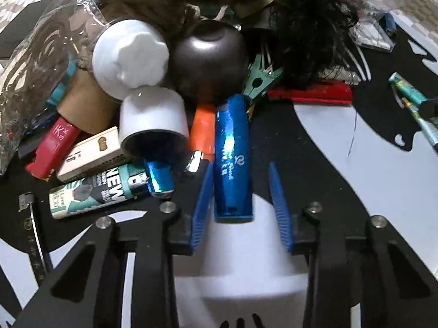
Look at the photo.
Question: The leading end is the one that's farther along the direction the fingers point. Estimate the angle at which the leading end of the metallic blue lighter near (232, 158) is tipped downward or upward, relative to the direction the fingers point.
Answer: 46° upward

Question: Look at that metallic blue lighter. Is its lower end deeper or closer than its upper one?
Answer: Closer

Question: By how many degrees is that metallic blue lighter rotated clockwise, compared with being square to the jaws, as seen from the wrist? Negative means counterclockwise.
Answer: -1

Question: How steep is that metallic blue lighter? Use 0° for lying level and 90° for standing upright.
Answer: 6°

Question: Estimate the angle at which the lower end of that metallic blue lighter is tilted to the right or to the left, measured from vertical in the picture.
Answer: 0°

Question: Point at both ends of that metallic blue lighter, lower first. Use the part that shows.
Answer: (233, 222) and (232, 93)

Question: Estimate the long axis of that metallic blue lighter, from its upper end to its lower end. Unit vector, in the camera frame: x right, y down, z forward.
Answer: [-0.02, 0.97, -0.26]

